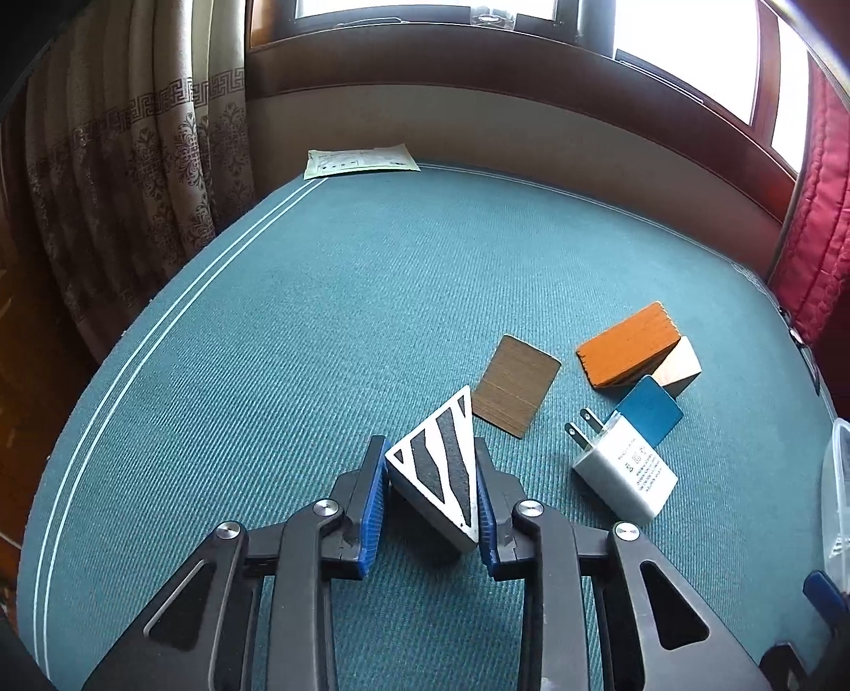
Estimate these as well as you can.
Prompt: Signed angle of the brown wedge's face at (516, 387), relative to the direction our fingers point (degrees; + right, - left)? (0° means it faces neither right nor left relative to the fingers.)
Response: -20

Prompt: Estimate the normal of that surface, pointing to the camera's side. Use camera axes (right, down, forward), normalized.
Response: [-0.32, -0.05, -0.95]

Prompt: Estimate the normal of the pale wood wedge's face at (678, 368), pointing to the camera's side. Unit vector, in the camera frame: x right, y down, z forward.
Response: [-0.61, -0.58, -0.54]

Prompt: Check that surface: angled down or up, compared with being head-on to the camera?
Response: Up

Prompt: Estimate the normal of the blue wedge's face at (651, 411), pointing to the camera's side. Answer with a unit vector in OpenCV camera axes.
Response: [-0.51, -0.23, -0.83]

